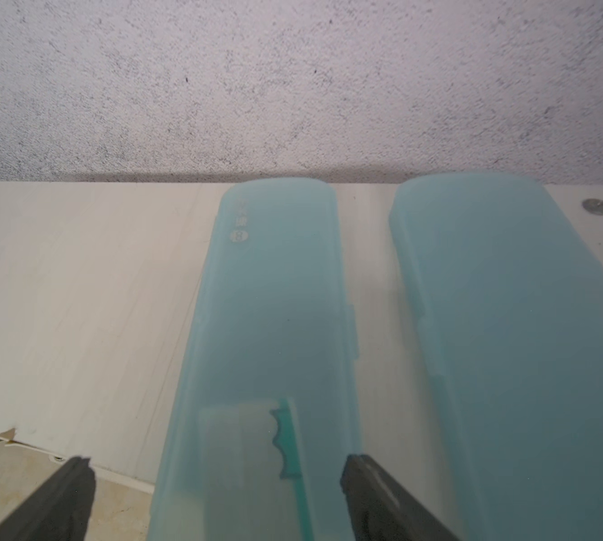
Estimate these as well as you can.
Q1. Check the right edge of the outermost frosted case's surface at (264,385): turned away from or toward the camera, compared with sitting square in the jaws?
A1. toward the camera

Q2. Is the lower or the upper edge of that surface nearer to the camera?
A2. the lower edge

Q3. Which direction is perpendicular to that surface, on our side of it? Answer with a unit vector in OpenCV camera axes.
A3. [0.02, -0.64, -0.77]

